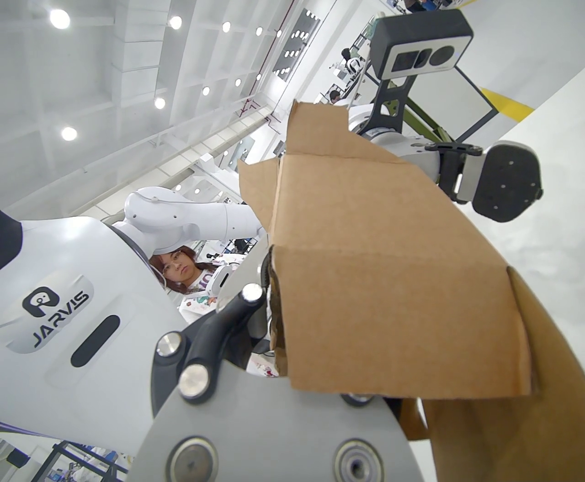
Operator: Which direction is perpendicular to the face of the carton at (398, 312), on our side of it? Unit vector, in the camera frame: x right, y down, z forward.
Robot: x=0.05, y=-0.48, z=-0.88
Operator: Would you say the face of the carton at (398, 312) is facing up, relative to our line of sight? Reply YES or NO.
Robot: YES
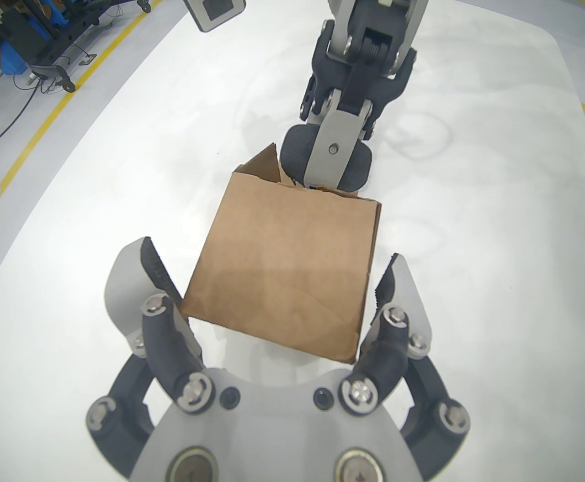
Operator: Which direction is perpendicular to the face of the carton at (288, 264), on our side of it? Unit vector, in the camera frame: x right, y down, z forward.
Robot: x=-0.05, y=-0.34, z=-0.94
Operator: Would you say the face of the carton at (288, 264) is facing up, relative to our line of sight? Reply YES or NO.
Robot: YES
